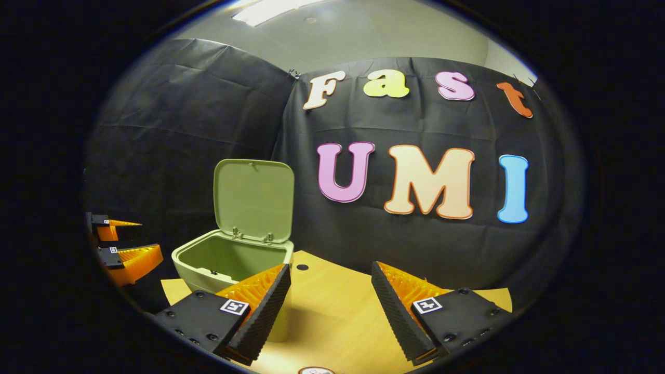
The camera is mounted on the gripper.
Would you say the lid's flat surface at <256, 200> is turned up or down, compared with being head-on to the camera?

down

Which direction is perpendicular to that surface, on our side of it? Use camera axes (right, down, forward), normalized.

(0.11, 0.08, -0.99)

